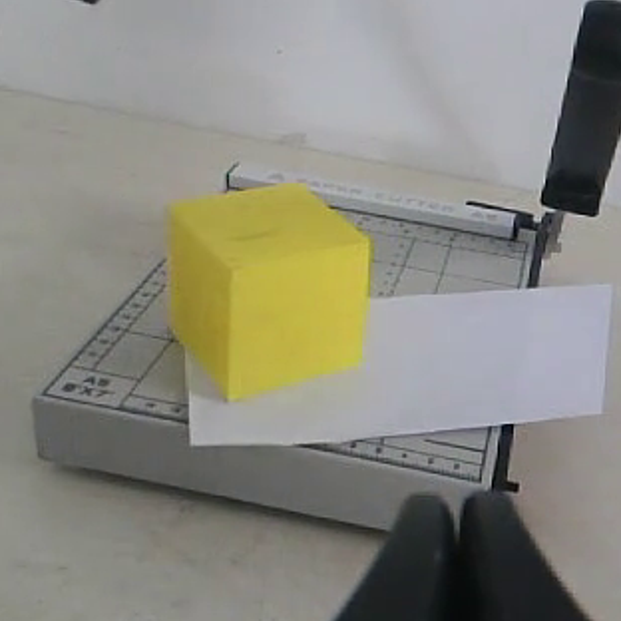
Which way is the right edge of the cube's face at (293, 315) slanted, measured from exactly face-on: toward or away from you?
Away from me.
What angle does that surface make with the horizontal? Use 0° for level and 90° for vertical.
89°.
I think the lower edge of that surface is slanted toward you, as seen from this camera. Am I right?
No.
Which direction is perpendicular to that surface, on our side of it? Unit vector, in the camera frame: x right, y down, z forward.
(0.48, 0.50, -0.72)
